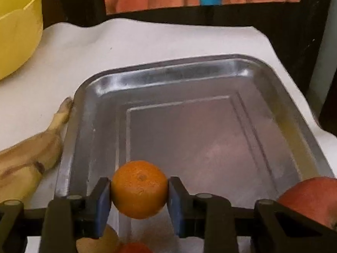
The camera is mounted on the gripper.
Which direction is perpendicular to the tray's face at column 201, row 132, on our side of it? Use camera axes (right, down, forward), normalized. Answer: (-0.04, -0.69, -0.73)
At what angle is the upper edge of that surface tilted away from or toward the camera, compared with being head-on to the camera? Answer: 42 degrees away from the camera
